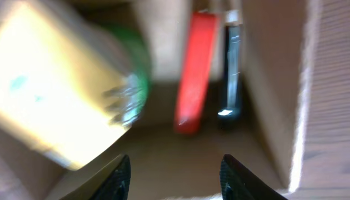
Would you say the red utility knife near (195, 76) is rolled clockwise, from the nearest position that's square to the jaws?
Yes
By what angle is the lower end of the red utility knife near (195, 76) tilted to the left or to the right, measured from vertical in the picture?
11 deg to the left
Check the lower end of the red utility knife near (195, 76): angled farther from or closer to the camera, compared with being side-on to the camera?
Farther from the camera
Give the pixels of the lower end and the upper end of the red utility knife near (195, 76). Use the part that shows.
(183, 133) and (207, 14)
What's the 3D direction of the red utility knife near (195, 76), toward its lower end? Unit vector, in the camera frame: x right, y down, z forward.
(-0.15, 0.92, 0.36)
